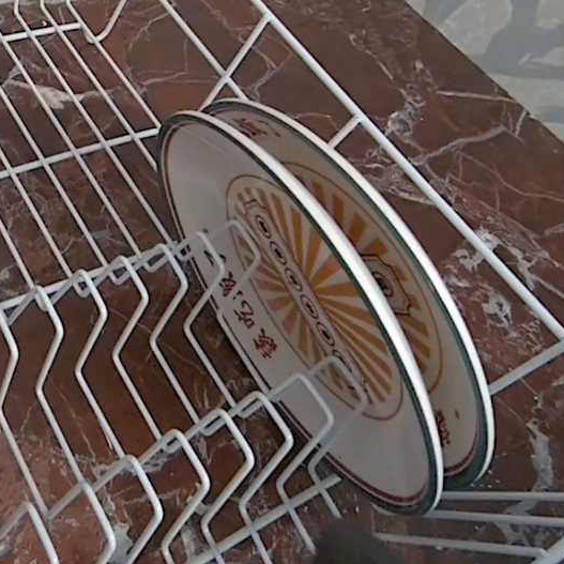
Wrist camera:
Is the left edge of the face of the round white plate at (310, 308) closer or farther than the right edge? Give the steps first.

Normal (right, down, forward): (-0.82, 0.46, -0.34)
Result: farther

